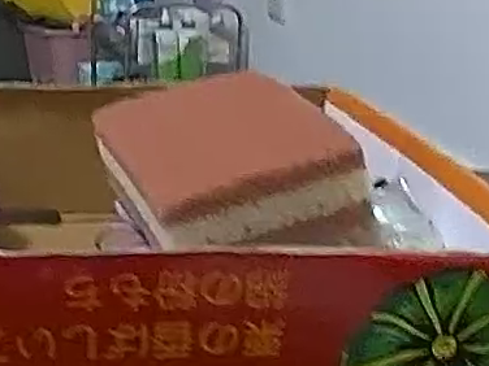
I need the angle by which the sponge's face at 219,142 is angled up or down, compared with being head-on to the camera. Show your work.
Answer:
Normal (right, down, forward): [-0.15, -0.88, -0.44]
Result: Up by 66 degrees
